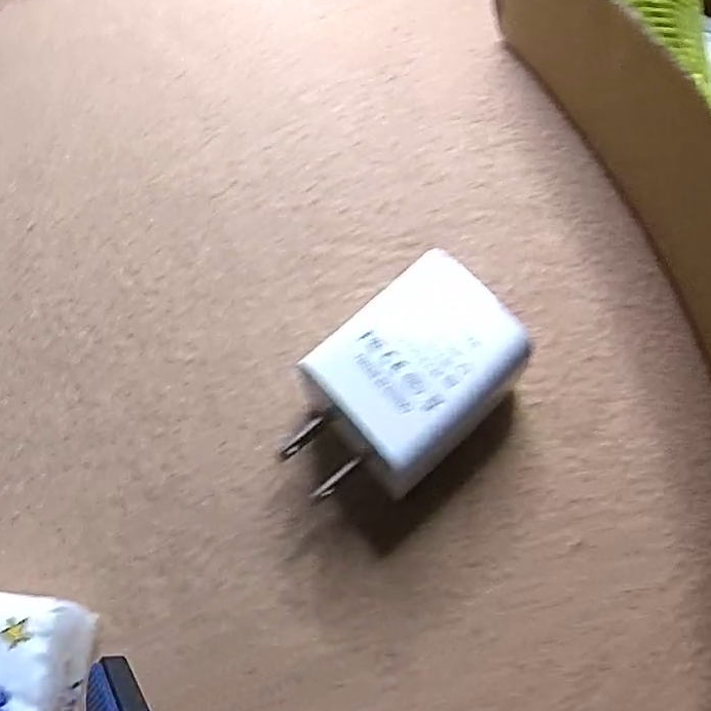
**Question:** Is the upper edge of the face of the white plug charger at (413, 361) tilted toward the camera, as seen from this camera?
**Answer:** No.

